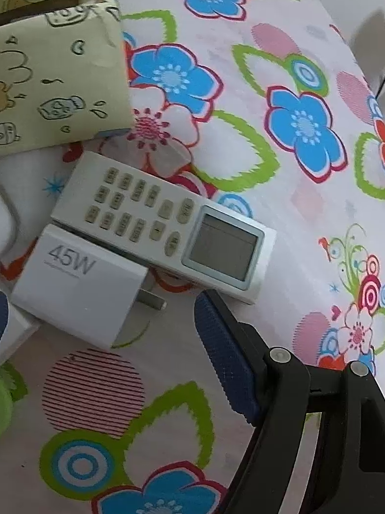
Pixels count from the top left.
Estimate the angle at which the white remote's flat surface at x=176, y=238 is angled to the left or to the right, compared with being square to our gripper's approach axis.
Left by 4°.
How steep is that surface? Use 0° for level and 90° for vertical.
1°.
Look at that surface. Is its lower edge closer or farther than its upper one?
Closer.
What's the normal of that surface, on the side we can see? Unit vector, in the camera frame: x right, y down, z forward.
(0.24, -0.13, -0.96)
